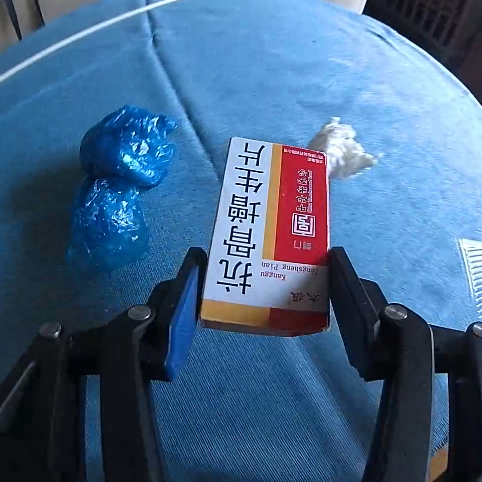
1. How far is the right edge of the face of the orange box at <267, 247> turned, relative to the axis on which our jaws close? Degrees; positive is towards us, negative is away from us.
-9
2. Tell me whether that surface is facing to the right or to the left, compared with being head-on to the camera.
Right.
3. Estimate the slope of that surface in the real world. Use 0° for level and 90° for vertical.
7 degrees.
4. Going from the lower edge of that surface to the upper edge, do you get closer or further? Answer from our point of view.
Further.
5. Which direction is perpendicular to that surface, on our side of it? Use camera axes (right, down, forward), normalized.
x=0.10, y=-0.35, z=-0.93
